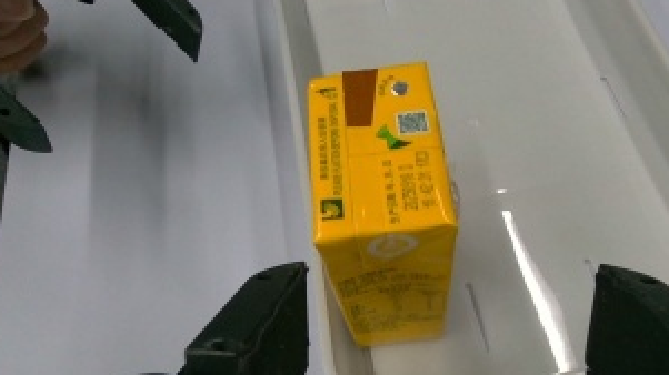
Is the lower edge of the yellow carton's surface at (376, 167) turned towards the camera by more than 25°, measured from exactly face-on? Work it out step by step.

Normal (right, down, forward): x=-0.14, y=-0.55, z=-0.82
Result: Yep

